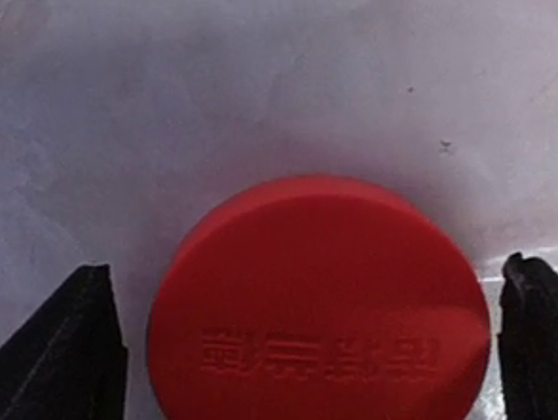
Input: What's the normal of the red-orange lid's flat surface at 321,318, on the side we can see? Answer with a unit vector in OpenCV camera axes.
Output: [0.04, 0.19, -0.98]
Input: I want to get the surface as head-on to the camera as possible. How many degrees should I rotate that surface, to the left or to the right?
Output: turn it left by 6°
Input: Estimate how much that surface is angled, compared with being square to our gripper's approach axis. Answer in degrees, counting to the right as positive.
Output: 6
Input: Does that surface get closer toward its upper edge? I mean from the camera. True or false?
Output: true
